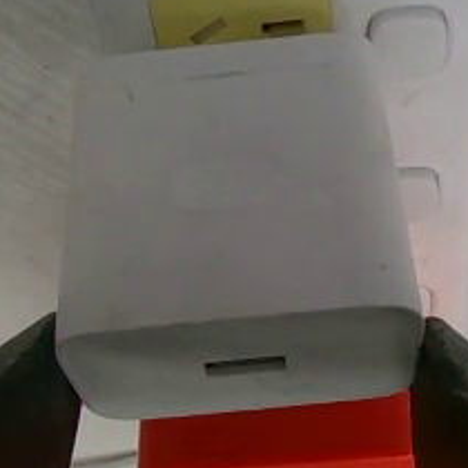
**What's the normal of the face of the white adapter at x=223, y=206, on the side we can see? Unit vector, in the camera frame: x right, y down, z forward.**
[-0.15, -0.53, -0.83]

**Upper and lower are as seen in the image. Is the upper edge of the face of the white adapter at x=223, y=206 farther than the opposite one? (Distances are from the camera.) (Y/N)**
Y

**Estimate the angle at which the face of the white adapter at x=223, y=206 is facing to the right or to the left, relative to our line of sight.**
to the left by 11°

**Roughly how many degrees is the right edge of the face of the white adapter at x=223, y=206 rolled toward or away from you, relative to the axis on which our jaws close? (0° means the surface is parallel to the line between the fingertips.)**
toward me by 6°

